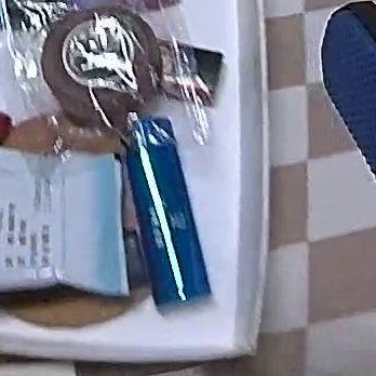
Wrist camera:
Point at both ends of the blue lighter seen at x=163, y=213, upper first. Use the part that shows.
x=142, y=118 and x=183, y=307
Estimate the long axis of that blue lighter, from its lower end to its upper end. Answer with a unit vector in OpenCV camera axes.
(-0.24, -0.95, 0.19)
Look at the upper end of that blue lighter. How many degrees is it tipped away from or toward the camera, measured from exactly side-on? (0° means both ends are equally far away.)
away by 10 degrees
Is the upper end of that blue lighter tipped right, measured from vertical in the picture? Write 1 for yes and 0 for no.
0
